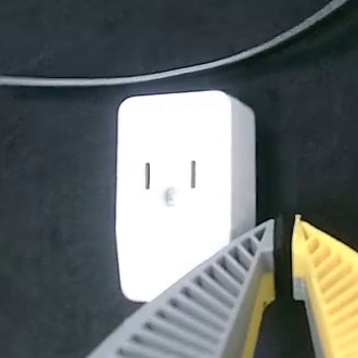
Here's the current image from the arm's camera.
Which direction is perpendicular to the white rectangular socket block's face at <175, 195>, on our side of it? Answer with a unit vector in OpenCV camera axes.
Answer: [-0.28, -0.09, -0.95]
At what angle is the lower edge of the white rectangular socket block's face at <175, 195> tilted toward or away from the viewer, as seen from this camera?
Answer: Toward by 4 degrees.
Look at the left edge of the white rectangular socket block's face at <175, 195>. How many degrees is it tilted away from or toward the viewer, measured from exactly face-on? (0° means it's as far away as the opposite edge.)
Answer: Away by 17 degrees.
